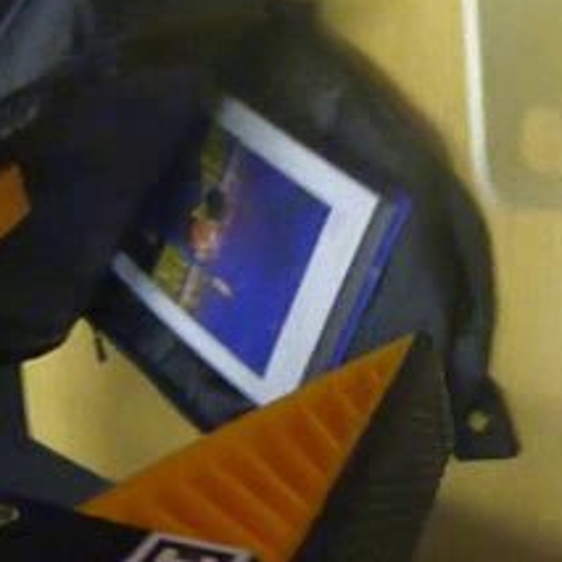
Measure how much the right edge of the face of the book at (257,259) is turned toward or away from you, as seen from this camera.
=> toward by 47 degrees
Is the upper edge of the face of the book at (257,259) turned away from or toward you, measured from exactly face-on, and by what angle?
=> toward by 13 degrees
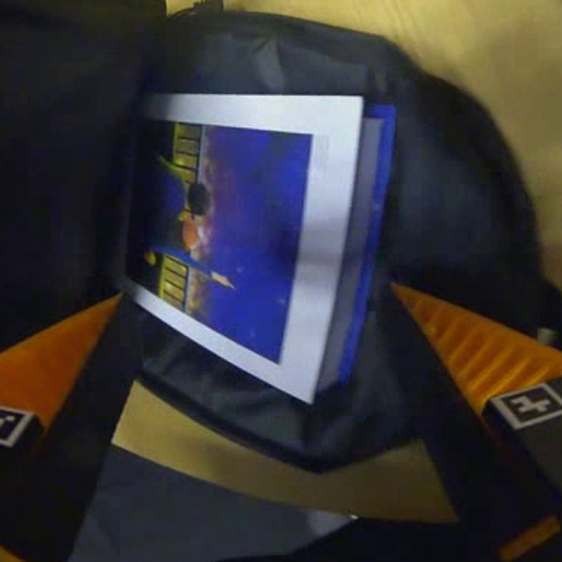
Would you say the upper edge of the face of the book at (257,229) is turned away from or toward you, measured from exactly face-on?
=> toward
